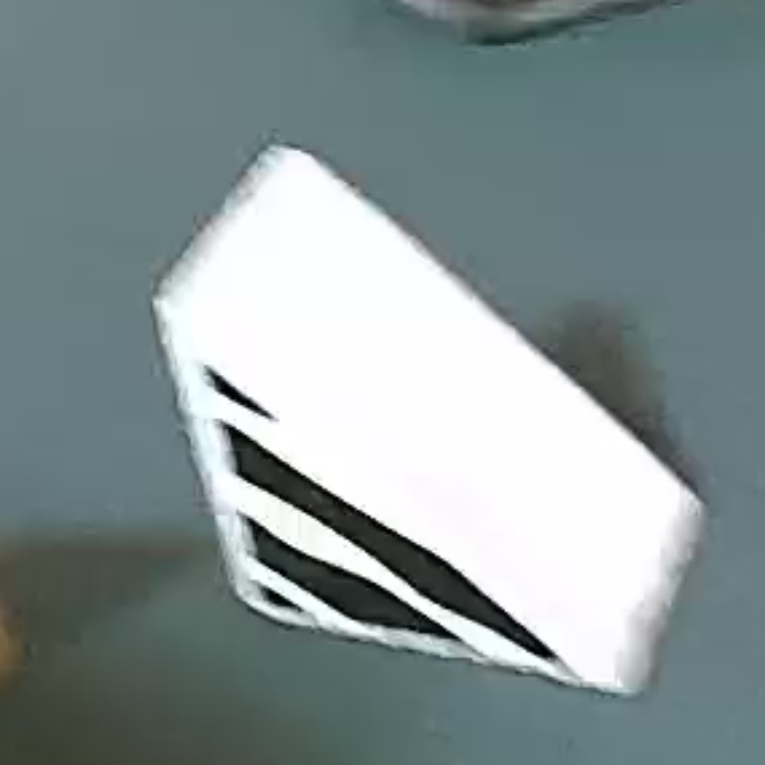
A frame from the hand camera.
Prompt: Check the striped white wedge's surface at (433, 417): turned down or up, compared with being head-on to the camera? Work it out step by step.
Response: Normal (right, down, forward): x=0.55, y=-0.42, z=-0.72
Result: Up.

